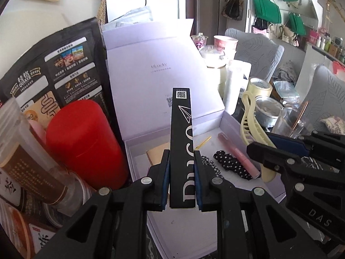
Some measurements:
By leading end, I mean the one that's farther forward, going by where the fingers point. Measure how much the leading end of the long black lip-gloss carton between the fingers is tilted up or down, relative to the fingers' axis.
Up by 40°.
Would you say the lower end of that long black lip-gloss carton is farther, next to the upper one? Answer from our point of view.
Nope.
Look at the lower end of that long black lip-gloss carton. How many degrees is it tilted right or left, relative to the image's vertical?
0°.
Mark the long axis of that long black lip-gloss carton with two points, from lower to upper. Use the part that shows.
(x=181, y=208) and (x=181, y=88)
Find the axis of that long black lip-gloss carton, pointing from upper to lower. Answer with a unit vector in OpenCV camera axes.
[-0.04, 0.87, -0.50]
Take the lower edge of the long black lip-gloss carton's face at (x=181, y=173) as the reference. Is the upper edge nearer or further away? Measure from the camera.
Further away.
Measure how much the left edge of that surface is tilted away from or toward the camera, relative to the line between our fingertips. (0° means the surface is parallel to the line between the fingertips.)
Toward by 1°.
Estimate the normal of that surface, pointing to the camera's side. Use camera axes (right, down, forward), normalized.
[-0.01, -0.48, -0.88]
